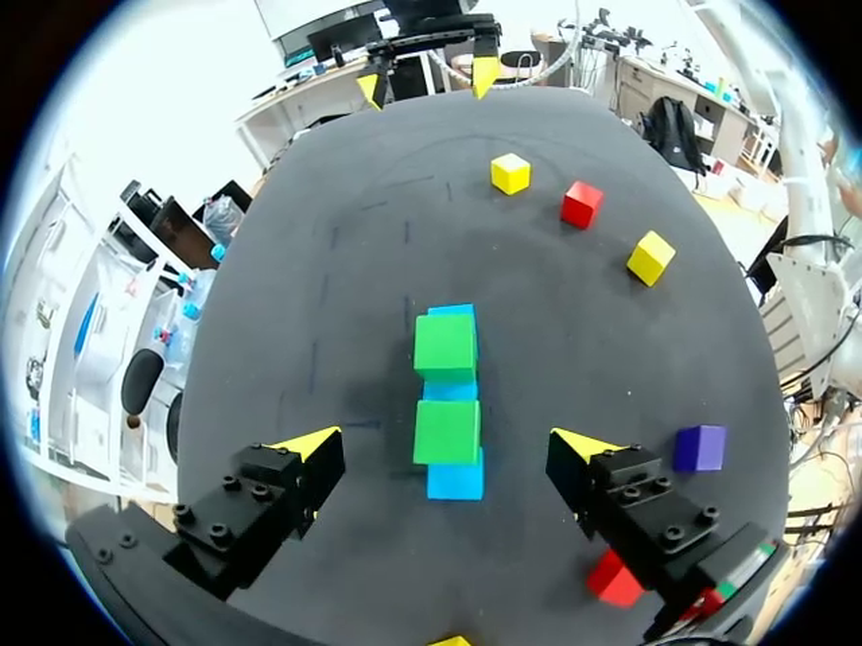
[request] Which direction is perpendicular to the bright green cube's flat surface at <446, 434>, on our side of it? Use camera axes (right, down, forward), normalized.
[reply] x=-0.18, y=-0.44, z=-0.88
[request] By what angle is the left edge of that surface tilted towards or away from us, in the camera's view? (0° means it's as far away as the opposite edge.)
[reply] 7° away from us
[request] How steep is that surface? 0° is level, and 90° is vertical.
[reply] 1°
